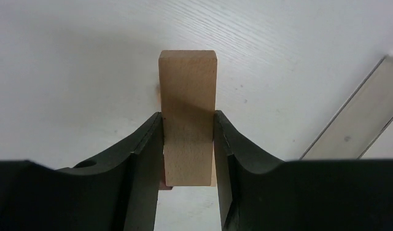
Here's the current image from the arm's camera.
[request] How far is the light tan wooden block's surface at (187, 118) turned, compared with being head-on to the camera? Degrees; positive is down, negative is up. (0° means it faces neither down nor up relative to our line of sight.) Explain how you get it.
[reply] Normal (right, down, forward): x=0.02, y=0.51, z=-0.86
Result: 31
